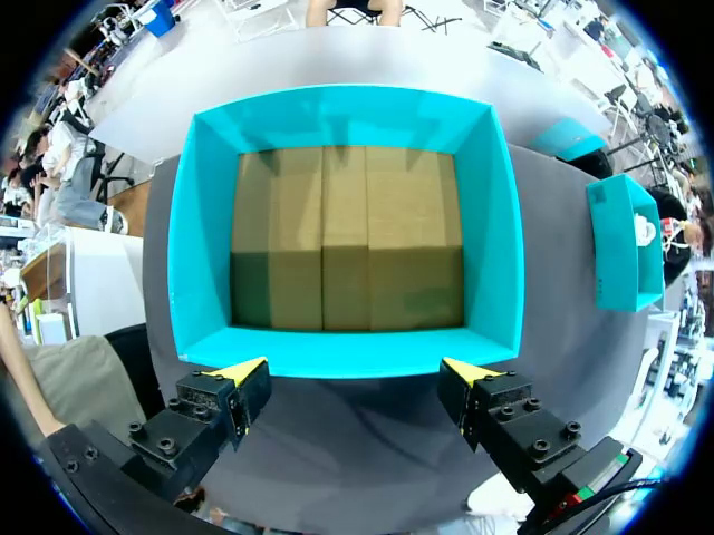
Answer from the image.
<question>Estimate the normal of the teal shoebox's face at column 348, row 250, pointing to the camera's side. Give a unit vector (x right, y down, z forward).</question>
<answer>(0.02, -0.02, -1.00)</answer>
